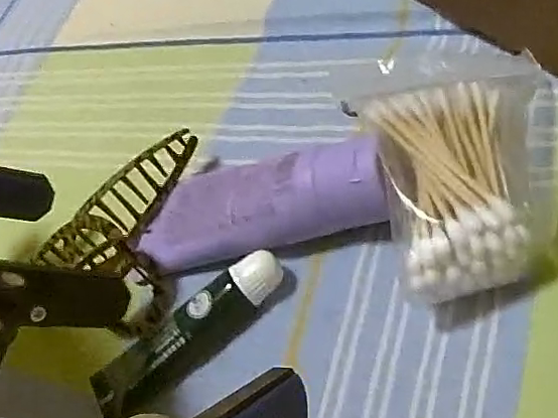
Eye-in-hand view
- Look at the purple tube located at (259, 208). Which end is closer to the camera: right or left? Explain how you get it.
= Ends: right (383, 173); left (136, 244)
Axis, left to right (right, down, forward): [0.80, -0.22, -0.56]
Result: right
